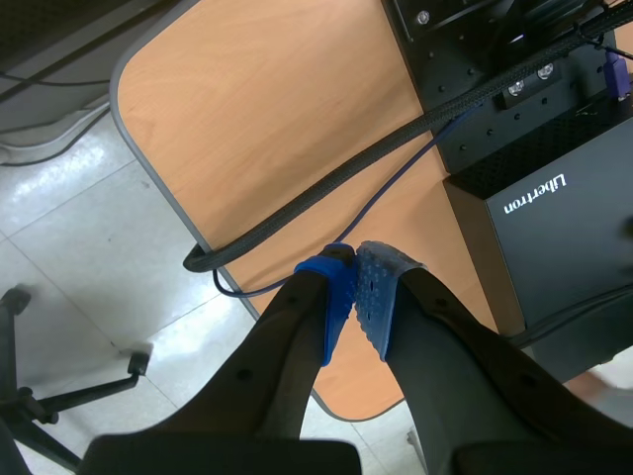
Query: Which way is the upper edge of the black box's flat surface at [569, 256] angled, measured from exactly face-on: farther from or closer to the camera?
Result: Closer.
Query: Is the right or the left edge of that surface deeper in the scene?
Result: Right.
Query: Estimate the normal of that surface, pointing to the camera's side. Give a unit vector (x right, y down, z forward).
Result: [0.18, 0.34, -0.92]
